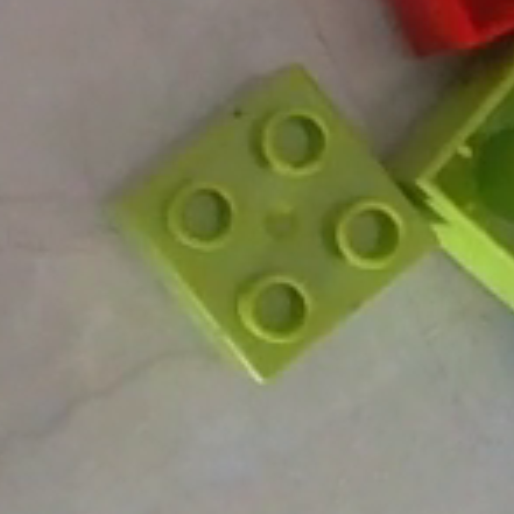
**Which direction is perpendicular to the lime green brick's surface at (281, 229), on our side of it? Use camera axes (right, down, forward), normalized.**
x=0.24, y=0.02, z=-0.97

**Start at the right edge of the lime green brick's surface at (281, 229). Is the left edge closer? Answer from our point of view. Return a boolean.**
true

